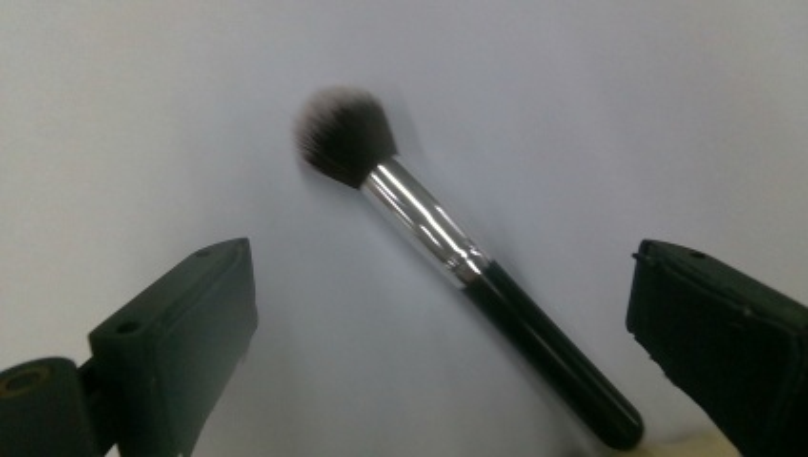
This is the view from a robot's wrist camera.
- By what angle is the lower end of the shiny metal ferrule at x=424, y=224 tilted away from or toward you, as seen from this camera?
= Toward me by 1 deg.
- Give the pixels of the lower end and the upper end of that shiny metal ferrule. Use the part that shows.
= x=477, y=277 and x=373, y=171
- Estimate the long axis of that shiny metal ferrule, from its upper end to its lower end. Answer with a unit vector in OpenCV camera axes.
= (0.70, 0.72, -0.04)
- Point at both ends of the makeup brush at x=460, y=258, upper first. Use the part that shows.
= x=309, y=100 and x=637, y=443
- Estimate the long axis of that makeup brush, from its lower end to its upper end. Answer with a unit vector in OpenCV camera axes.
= (-0.69, -0.72, 0.02)
